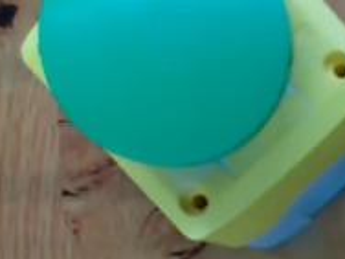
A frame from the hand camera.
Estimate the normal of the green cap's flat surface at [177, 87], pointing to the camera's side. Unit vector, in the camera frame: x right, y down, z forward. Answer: (-0.36, -0.11, -0.93)
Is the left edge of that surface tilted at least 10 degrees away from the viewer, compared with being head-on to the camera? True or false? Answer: true
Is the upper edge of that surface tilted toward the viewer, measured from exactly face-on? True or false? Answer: false
